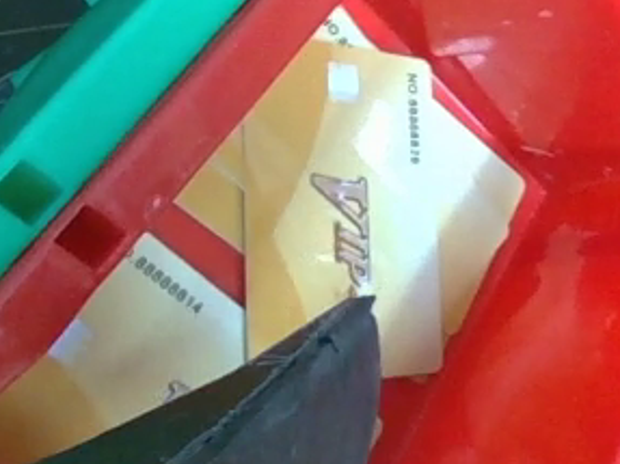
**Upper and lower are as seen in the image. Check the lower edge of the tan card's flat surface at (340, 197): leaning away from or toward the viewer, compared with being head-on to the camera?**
Toward

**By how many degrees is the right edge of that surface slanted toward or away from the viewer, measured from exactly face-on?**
Away by 29 degrees

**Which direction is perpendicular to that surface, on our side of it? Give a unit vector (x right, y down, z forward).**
(0.45, -0.10, -0.89)

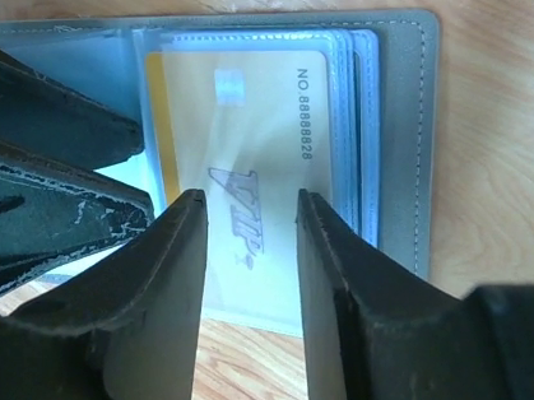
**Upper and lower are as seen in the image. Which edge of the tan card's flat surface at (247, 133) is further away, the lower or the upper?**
Lower

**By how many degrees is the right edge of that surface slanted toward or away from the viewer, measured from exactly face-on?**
Toward by 22 degrees

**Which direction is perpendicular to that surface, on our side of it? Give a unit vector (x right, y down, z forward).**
(-0.33, 0.40, -0.86)

